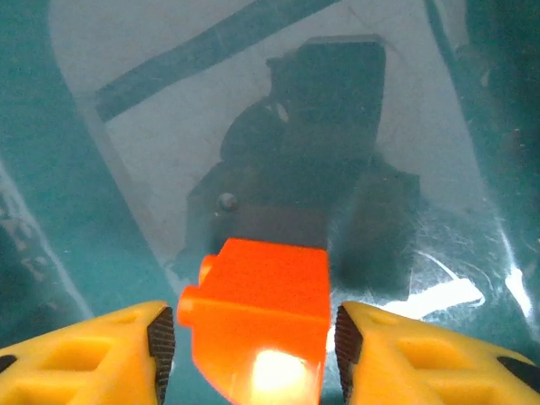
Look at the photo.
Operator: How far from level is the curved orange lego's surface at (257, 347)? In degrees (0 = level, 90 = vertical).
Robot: 4°
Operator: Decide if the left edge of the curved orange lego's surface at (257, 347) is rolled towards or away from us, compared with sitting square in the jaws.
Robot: away from us
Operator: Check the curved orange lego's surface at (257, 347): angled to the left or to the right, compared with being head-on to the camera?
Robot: to the left
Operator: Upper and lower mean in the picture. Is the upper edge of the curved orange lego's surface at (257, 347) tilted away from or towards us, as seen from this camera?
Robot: towards us
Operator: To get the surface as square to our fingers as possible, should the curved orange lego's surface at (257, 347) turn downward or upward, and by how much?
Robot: turn it 15° downward
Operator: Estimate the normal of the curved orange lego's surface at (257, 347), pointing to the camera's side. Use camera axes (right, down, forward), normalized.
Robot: [-0.16, 0.24, -0.96]
